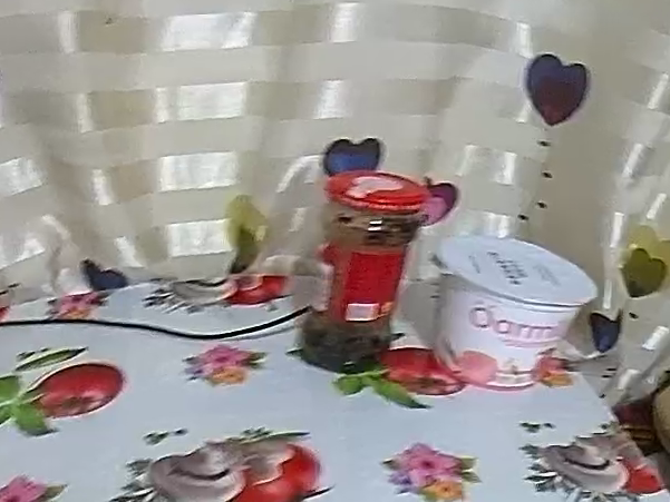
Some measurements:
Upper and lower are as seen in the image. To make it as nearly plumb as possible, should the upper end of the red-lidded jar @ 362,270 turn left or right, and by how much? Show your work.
Ends: upper 388,173; lower 339,370
Axis, lower to upper (right, down, forward): x=0.16, y=-0.91, z=-0.39
Up: x=0.13, y=-0.92, z=-0.36
Result: Turn it 2 degrees left.
